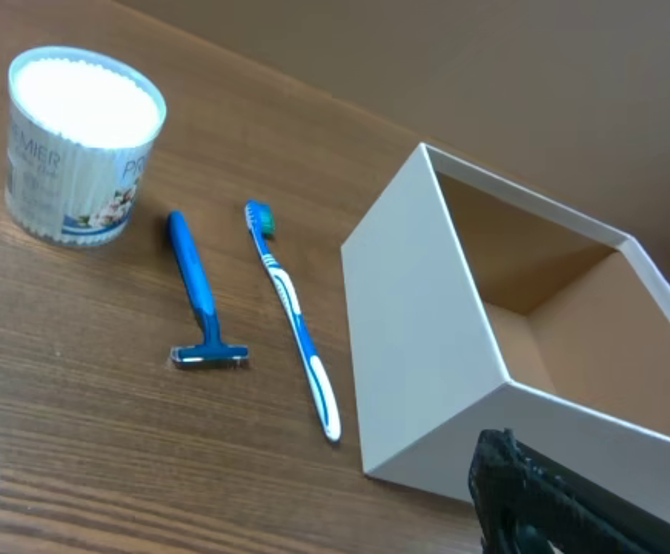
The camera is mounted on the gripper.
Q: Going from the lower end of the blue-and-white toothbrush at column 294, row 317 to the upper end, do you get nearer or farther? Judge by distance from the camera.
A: farther
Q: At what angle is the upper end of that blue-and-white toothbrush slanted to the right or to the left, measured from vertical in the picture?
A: 22° to the left
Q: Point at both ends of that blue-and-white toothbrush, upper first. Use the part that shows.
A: column 248, row 201 and column 342, row 439
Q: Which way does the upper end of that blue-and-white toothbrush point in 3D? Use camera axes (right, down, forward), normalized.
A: x=-0.36, y=-0.76, z=0.55
